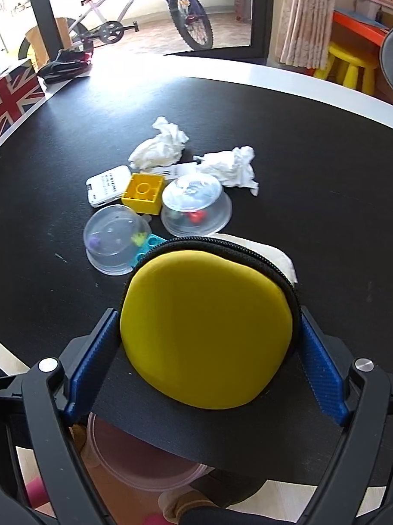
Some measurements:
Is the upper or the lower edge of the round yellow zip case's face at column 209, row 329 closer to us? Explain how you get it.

Normal (right, down, forward): x=-0.20, y=0.09, z=-0.98
Result: Upper

